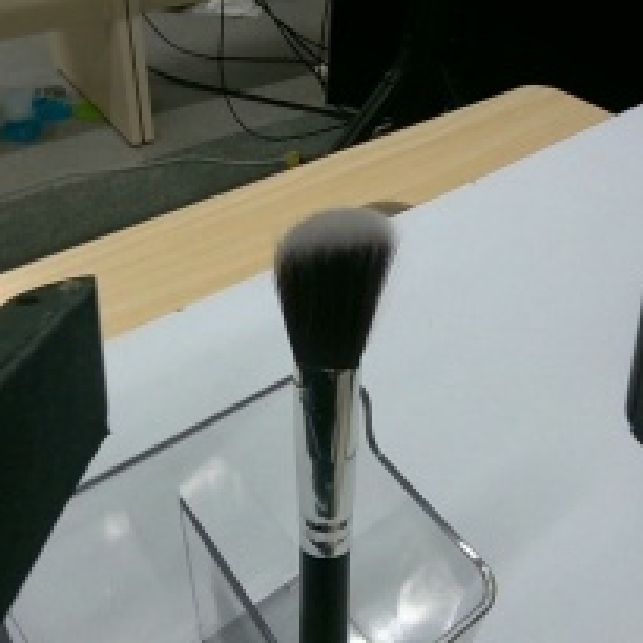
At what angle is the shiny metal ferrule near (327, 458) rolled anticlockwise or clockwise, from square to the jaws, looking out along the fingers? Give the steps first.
Ends: upper (324, 366); lower (330, 556)
Axis, lower to upper (right, down, forward): (-0.03, -0.96, -0.27)
Fingers: (-0.01, -0.38, 0.93)
Result: anticlockwise by 2°
